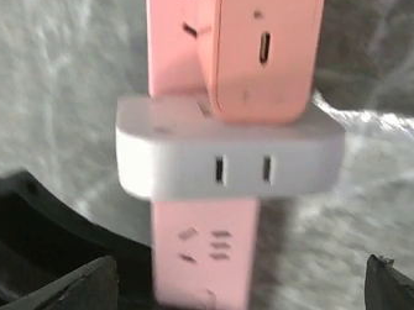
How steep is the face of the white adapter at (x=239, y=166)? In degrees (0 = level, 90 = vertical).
46°.
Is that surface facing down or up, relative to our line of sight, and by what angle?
22° down.
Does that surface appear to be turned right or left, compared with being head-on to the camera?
Right.
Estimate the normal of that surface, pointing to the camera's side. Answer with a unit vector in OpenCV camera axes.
(0.10, 0.35, -0.93)
